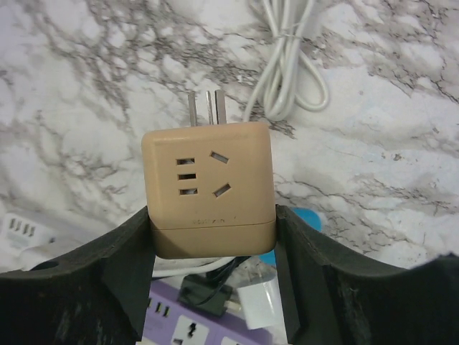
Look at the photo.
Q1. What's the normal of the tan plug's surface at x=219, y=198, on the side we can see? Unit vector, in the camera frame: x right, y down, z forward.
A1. (-0.04, 0.10, -0.99)

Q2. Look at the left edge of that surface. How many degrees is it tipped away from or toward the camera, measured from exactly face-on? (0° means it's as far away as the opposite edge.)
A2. away by 5°

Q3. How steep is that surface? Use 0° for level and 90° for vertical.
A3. 14°

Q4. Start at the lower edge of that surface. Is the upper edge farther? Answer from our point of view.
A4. no

